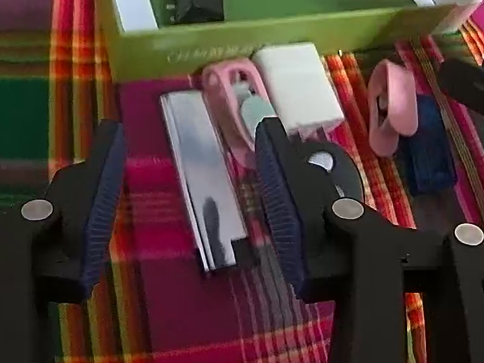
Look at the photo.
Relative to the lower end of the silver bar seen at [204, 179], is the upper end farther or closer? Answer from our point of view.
Farther.

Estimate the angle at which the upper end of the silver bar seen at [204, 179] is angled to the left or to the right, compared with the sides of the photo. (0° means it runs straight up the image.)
Left by 15°.

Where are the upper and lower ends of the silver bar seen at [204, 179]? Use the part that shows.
[180, 89] and [229, 268]

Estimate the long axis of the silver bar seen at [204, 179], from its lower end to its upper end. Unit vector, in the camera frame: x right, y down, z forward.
[-0.29, -0.93, 0.24]

